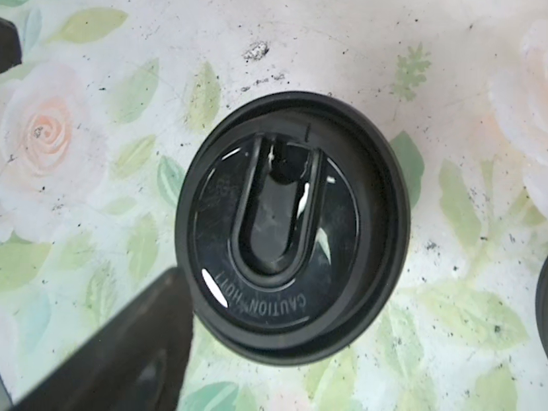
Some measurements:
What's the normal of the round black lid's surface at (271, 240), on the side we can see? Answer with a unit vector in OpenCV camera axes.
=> [-0.40, 0.11, -0.91]
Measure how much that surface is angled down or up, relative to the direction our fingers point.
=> 39 degrees up
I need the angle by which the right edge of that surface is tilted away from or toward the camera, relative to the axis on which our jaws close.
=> 9 degrees toward the camera
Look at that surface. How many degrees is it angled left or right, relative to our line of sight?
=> 24 degrees left
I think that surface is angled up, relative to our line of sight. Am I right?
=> No
